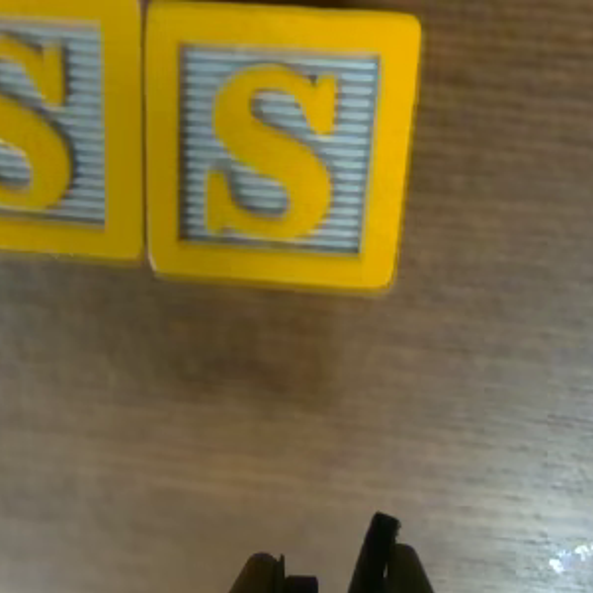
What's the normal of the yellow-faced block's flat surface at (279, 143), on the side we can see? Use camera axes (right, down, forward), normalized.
(-0.04, 0.29, -0.96)

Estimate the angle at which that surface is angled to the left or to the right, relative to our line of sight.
Left by 3°.

